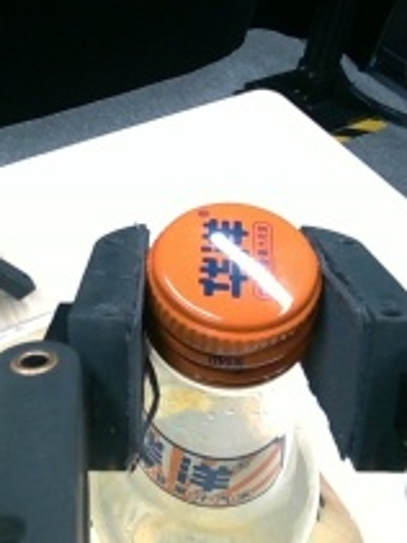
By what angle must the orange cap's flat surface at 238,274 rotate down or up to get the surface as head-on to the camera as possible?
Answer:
Turn it down by 40 degrees
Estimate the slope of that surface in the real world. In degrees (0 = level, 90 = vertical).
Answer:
3 degrees
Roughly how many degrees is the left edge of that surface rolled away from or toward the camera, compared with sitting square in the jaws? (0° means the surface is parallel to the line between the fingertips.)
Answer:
0 degrees
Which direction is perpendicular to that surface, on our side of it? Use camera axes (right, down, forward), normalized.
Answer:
(0.05, -0.65, -0.76)
